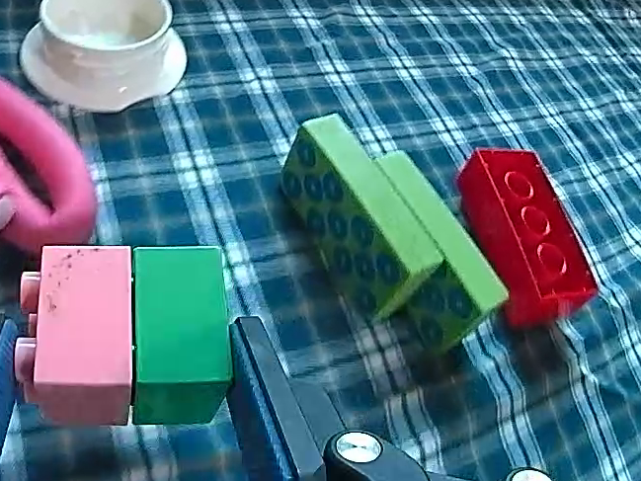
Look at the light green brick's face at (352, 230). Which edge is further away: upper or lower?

The lower edge

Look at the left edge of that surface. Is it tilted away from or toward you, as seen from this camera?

Away from me

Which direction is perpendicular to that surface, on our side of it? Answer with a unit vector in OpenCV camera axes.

(-0.77, 0.27, -0.58)

